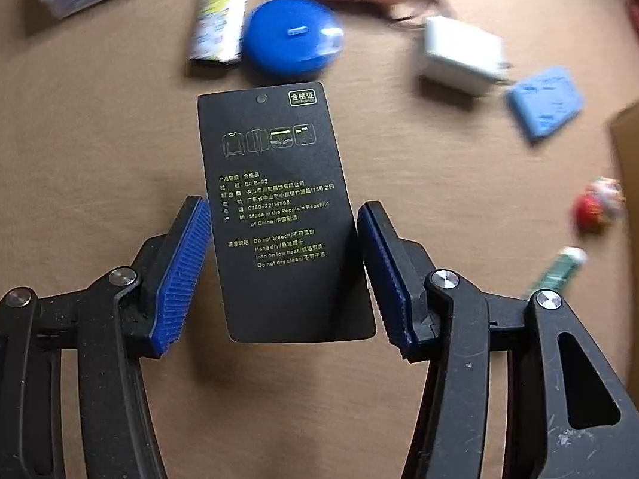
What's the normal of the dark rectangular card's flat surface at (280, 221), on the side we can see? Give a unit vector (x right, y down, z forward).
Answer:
[0.09, -0.05, -0.99]
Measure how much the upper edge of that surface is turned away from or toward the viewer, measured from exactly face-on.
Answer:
5° away
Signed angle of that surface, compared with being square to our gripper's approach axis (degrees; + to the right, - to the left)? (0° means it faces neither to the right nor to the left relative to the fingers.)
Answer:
-1
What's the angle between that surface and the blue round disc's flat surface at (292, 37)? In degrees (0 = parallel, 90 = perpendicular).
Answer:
7°
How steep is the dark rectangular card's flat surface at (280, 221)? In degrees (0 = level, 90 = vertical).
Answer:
8°
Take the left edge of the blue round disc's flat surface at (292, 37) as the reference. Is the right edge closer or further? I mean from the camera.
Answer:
further
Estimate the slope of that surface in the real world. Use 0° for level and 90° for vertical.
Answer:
2°
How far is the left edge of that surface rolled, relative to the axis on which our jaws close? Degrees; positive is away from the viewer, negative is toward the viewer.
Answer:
-6
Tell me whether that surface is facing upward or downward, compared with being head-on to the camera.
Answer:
up
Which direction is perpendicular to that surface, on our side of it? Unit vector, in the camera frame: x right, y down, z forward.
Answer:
[0.21, -0.07, -0.97]
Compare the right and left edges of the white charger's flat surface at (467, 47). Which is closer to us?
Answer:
left
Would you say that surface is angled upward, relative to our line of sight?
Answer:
yes
